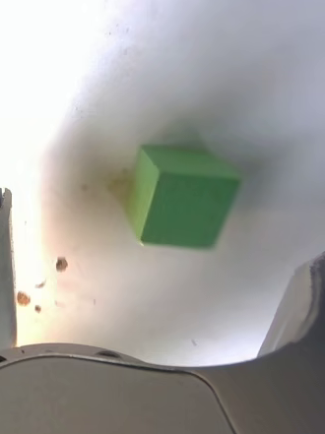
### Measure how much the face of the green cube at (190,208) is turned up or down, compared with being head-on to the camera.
26° down.

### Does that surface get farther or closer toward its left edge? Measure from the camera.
Closer.

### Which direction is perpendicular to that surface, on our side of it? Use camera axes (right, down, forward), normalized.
(0.23, 0.44, -0.87)

